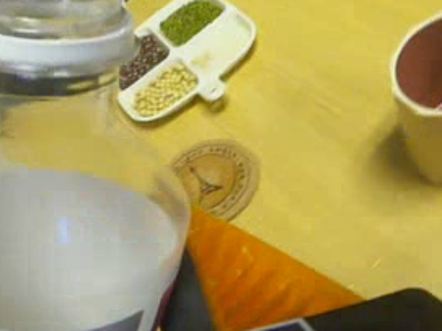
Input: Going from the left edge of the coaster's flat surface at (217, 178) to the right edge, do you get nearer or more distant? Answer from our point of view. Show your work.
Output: Normal (right, down, forward): [-0.41, -0.55, -0.73]
Result: Nearer
